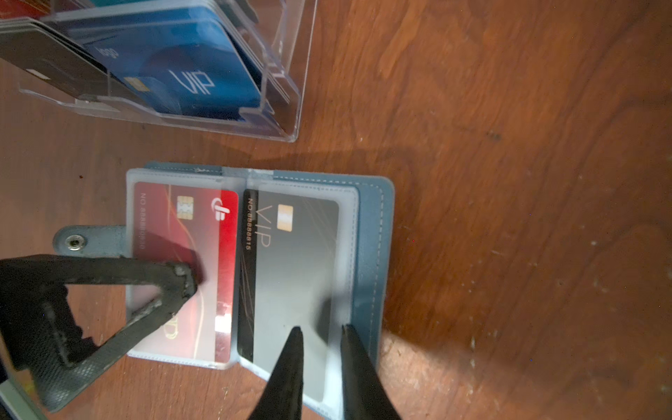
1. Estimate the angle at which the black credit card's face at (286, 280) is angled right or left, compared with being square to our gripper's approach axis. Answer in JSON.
{"direction": "left", "degrees": 32}
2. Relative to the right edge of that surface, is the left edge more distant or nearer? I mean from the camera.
more distant
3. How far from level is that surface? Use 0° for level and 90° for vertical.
8°
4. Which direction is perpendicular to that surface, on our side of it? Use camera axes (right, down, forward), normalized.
[-0.43, 0.06, -0.90]
